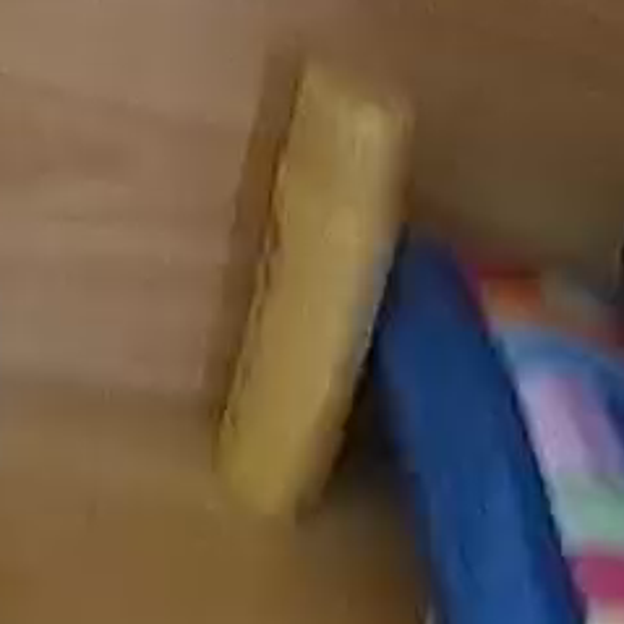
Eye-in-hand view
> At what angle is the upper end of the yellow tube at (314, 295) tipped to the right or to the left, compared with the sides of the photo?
12 degrees right
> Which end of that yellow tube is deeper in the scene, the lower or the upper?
Lower
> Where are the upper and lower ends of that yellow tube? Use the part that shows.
(356, 73) and (261, 515)
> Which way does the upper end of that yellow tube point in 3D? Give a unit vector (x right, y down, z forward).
x=0.23, y=-0.89, z=-0.40
